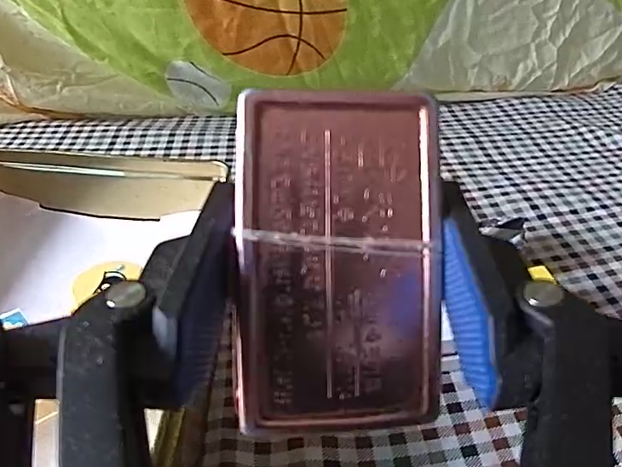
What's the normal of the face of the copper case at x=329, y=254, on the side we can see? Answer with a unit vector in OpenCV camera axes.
(0.07, 0.03, -1.00)
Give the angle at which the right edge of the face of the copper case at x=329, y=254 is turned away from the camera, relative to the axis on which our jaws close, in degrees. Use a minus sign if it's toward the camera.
6
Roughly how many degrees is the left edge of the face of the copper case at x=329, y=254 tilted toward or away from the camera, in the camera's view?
toward the camera by 6 degrees
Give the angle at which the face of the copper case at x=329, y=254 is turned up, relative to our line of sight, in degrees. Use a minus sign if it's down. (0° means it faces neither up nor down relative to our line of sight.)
-4
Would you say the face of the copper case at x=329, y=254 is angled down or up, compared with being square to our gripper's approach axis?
up
